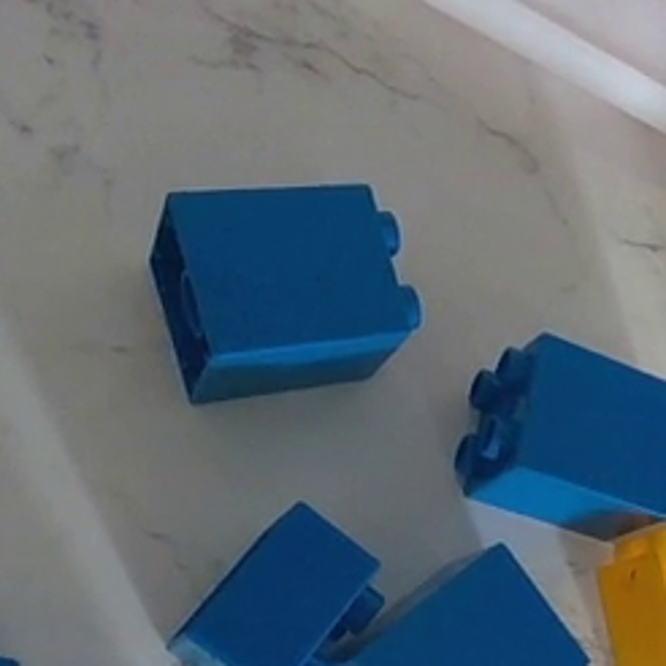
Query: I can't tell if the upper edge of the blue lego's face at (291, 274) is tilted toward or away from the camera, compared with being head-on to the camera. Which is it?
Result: away from the camera
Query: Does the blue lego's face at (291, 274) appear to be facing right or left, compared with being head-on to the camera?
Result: right
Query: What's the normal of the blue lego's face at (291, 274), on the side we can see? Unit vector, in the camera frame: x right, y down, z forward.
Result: (0.24, -0.32, -0.92)
